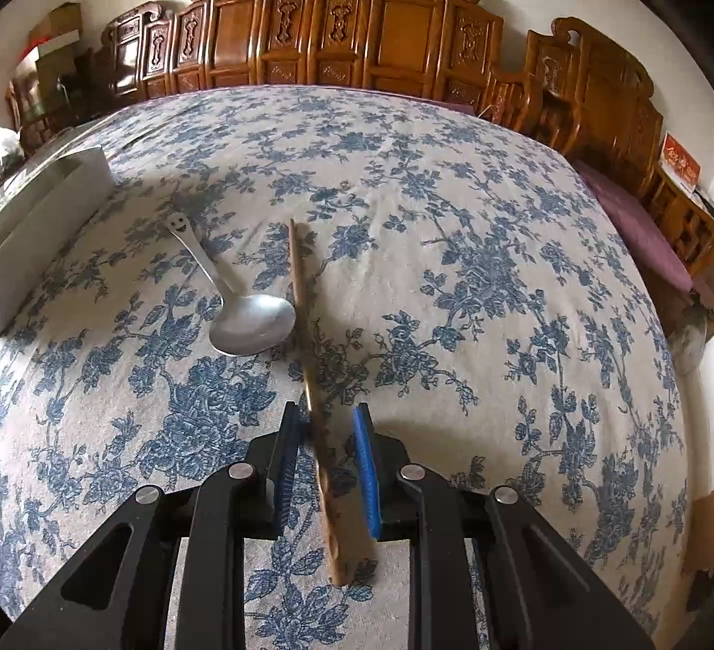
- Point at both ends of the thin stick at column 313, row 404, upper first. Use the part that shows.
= column 292, row 219 and column 340, row 586
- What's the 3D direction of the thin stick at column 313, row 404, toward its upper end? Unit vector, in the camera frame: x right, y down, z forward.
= x=-0.19, y=-0.82, z=0.54
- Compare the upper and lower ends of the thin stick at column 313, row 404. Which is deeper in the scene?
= the upper end
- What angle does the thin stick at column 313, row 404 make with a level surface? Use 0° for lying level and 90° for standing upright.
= 0°
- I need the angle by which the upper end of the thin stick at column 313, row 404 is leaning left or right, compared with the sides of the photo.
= 8° left
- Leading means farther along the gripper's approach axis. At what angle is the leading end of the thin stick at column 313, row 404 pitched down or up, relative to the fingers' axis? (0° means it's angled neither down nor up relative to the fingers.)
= 43° up
